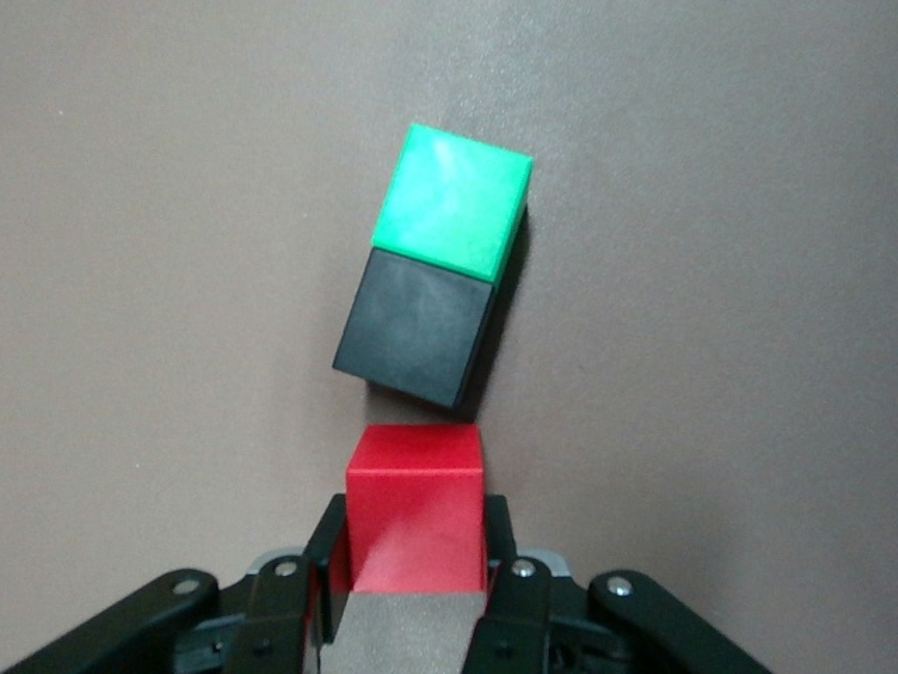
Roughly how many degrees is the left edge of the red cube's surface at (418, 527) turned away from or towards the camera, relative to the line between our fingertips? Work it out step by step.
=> Normal (right, down, forward): (-0.01, 0.11, -0.99)
Line between the fingertips: (1.00, -0.02, -0.01)
Result: 0 deg.
